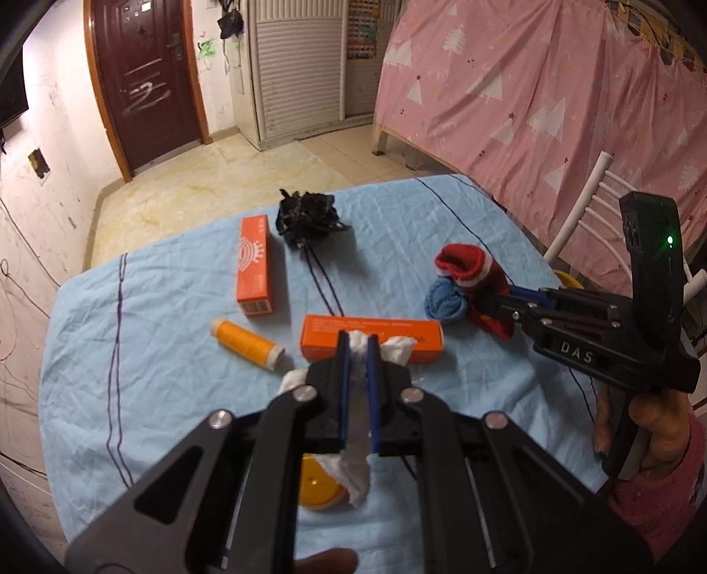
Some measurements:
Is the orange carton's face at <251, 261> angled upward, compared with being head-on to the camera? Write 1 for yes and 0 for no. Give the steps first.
Normal (right, down, forward): (0.03, -0.57, -0.82)
Result: 1
